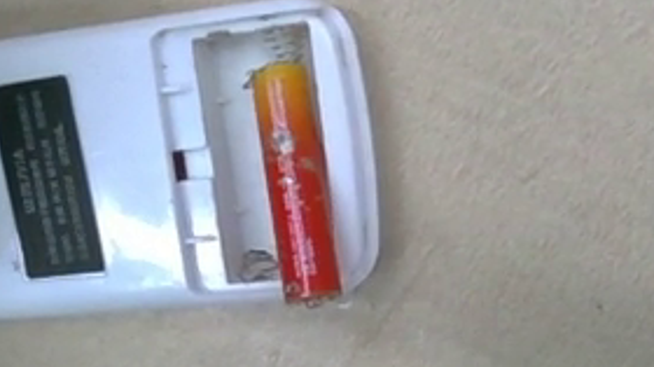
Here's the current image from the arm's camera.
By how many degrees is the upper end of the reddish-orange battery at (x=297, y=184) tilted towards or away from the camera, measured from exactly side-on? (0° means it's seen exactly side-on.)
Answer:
8° away
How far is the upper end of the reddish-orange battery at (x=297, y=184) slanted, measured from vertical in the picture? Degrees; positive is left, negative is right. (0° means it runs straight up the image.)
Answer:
7
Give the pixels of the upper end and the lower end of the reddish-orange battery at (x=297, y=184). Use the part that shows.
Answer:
(x=282, y=61) and (x=313, y=305)
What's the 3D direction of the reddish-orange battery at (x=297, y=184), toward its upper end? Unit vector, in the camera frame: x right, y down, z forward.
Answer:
[-0.13, -0.98, 0.13]
